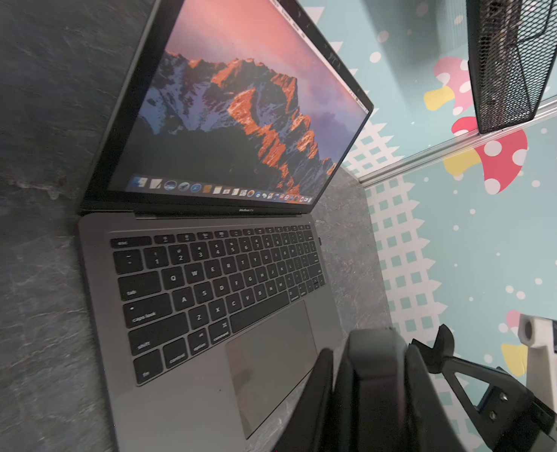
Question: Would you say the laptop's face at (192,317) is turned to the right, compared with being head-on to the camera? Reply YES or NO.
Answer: YES

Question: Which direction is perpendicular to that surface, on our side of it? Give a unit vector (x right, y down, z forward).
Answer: x=0.75, y=-0.26, z=-0.60

